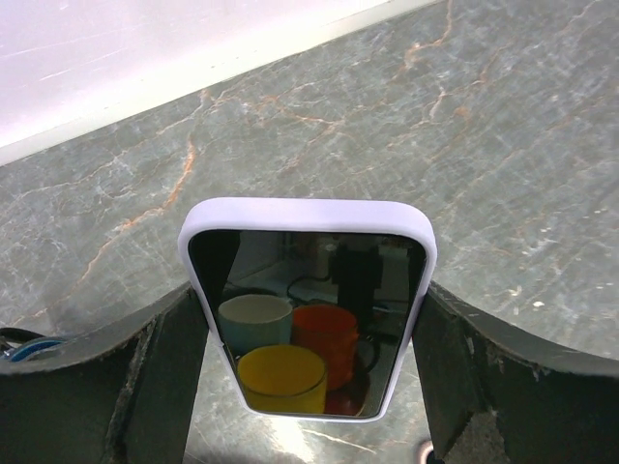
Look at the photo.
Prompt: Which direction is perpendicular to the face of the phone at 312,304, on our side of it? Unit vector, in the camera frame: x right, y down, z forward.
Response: x=-0.06, y=0.70, z=-0.71

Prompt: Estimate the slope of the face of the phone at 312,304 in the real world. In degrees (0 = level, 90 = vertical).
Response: 57°.

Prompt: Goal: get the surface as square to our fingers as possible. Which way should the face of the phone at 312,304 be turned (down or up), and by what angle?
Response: Turn it down by 5°.

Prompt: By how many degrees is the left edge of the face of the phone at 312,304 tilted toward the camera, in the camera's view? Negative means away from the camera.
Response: -5

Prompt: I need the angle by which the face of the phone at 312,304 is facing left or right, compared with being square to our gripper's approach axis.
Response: Left by 3°.

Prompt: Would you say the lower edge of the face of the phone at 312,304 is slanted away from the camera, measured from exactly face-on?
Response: Yes.

